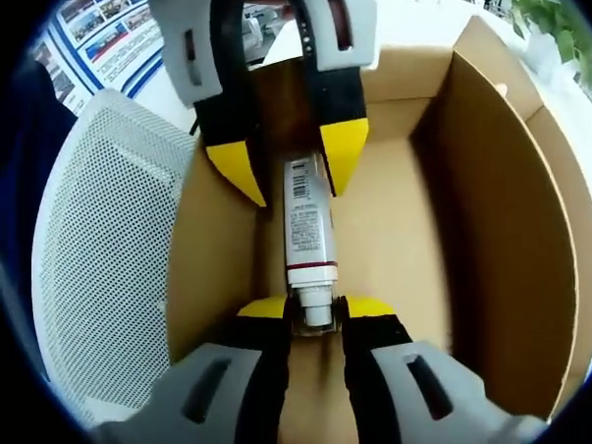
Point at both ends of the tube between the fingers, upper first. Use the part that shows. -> (302, 155) and (317, 327)
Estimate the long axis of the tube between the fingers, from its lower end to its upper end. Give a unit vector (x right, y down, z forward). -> [-0.06, -0.94, 0.32]
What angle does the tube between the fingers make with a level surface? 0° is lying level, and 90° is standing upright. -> 3 degrees.
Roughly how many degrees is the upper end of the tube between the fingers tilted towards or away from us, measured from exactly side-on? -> 16 degrees away.
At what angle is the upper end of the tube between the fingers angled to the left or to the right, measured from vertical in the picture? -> 5 degrees left.
